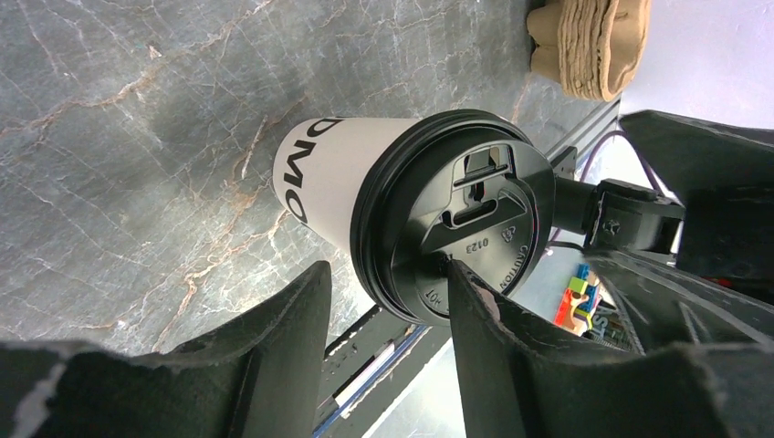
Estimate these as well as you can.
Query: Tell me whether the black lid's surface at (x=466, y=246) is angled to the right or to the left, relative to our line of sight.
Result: Right.
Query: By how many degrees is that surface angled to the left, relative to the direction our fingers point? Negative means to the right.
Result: -35
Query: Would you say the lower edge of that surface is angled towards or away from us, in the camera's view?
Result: Away.
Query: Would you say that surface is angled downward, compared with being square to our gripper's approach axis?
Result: No.
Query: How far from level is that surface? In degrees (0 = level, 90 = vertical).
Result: 15 degrees.
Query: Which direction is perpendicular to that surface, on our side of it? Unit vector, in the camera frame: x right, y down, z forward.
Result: (0.52, 0.32, -0.79)
